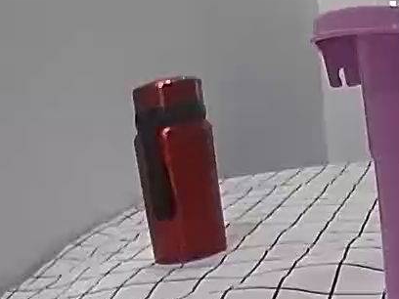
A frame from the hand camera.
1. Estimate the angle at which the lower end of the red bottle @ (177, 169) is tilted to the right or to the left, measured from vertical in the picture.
To the right by 7°
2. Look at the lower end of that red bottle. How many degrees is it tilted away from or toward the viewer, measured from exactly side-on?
Away from the viewer by 4°
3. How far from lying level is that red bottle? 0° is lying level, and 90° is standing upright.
87°
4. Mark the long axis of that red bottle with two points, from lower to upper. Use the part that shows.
(190, 262) and (166, 77)
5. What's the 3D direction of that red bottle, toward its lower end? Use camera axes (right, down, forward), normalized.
(0.14, 0.99, 0.04)
